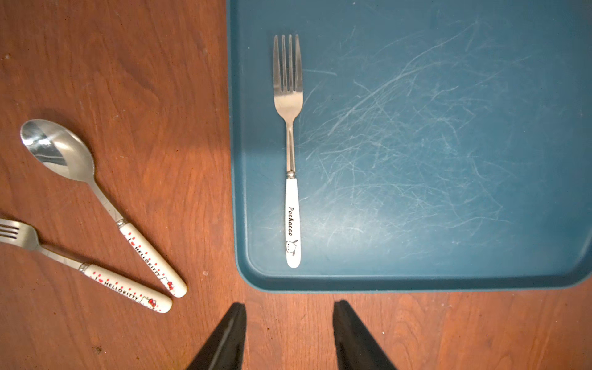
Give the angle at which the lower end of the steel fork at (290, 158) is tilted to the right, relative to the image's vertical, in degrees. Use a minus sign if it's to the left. 2
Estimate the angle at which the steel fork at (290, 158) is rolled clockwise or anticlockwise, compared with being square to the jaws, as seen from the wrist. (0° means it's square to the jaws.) 2° anticlockwise
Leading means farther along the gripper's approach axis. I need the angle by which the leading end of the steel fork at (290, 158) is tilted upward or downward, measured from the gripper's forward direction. 73° up
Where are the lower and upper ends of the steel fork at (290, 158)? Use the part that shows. (293, 267) and (286, 35)
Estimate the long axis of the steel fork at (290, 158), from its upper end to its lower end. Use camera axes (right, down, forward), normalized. [0.03, 0.99, 0.16]
